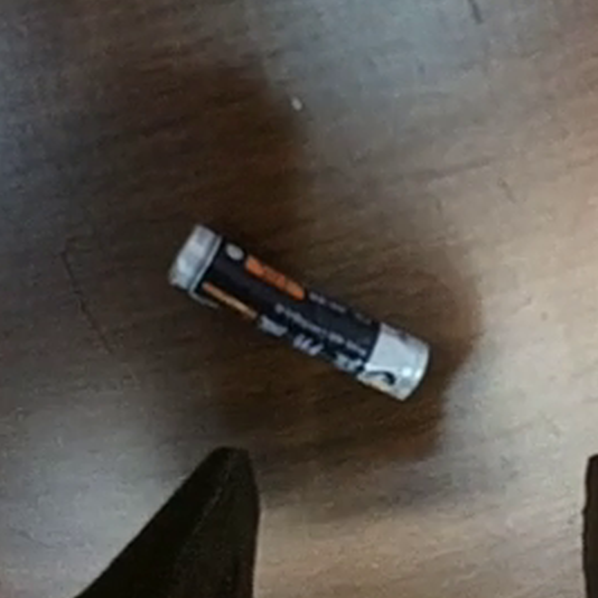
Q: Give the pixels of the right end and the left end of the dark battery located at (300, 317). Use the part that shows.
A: (422, 377) and (180, 252)
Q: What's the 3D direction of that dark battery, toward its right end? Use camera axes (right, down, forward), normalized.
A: (0.88, 0.46, 0.14)
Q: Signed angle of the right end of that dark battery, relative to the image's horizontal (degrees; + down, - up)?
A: 27
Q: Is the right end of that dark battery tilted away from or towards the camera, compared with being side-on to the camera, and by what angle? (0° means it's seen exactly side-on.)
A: 9° away from the camera.
